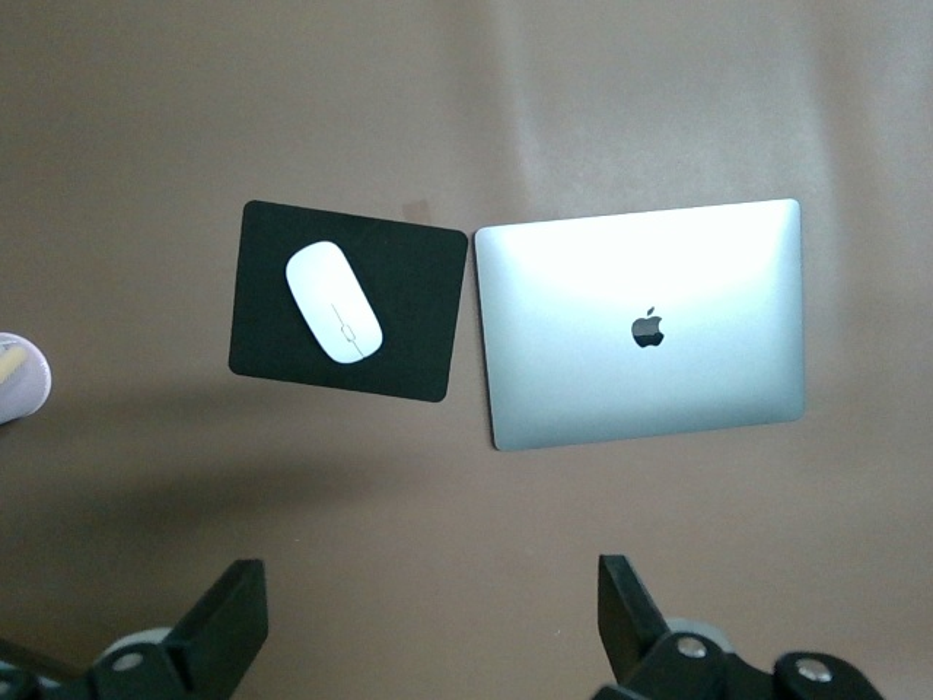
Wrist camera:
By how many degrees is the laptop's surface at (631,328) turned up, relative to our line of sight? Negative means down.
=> -5
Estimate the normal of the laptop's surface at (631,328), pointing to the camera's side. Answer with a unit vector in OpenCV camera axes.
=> [0.02, 0.12, -0.99]
